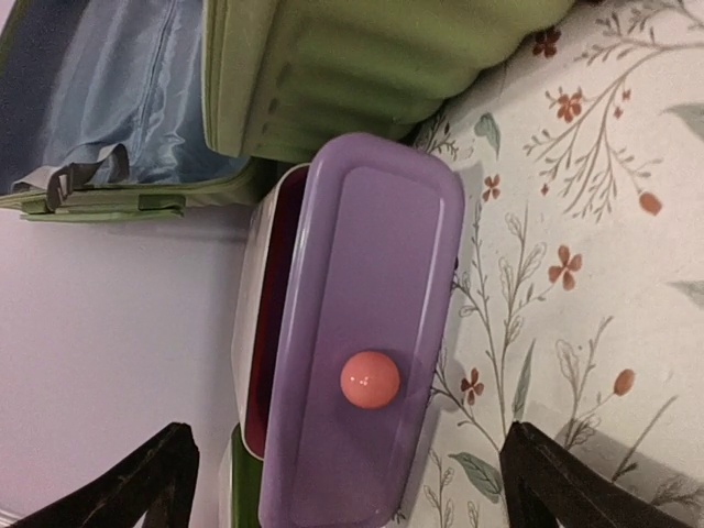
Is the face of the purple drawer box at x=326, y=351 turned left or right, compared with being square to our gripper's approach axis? right
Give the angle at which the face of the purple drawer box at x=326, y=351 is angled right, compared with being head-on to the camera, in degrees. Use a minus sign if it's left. 16
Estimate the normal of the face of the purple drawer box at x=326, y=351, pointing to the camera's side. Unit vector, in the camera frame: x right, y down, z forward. [0.33, 0.07, -0.94]
